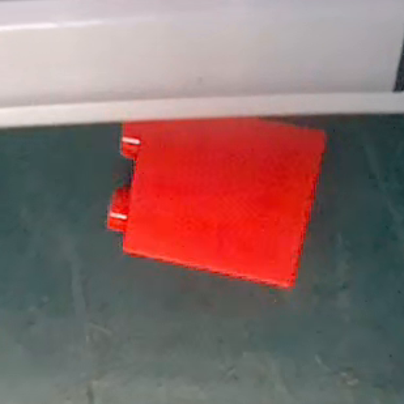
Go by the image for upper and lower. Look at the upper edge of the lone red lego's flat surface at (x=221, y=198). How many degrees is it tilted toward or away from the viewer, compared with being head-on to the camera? 4 degrees toward
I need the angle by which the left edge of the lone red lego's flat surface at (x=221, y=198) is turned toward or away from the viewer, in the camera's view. 2 degrees away
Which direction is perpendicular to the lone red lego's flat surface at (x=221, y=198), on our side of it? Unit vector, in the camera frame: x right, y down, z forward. [-0.05, 0.07, -1.00]
